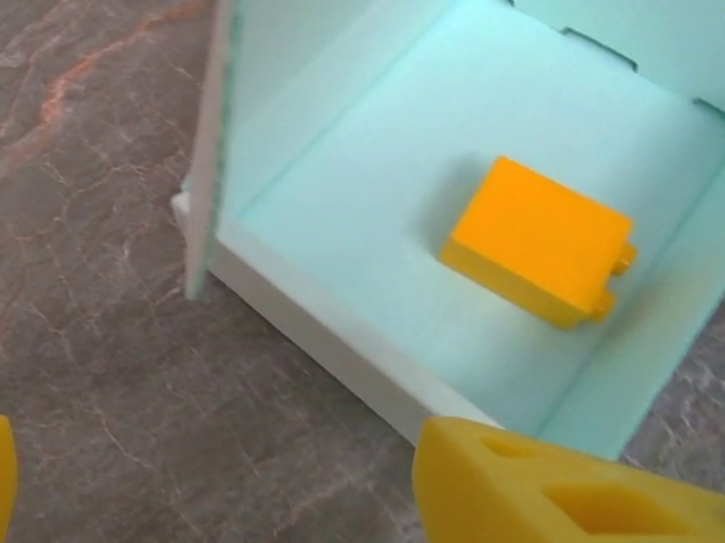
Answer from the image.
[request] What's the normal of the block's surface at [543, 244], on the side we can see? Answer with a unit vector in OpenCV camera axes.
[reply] x=0.10, y=-0.35, z=-0.93
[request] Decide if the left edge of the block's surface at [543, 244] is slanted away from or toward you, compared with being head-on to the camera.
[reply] toward
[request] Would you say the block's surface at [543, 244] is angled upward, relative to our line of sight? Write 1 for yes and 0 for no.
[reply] 1
